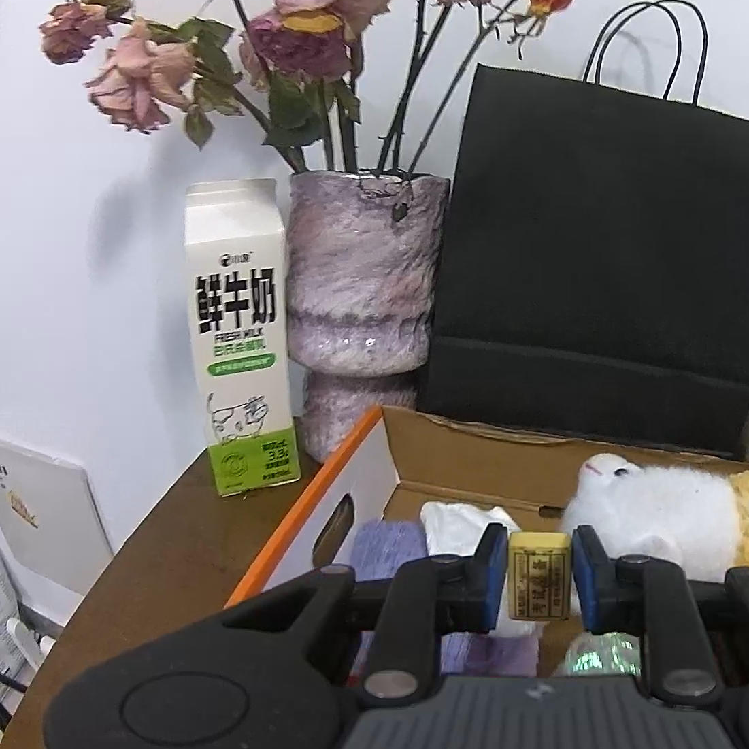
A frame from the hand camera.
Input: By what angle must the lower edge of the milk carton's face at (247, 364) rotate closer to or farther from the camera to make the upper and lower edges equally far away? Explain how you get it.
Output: Normal (right, down, forward): (0.36, 0.35, -0.87)
Result: Turn it 19 deg closer to the camera
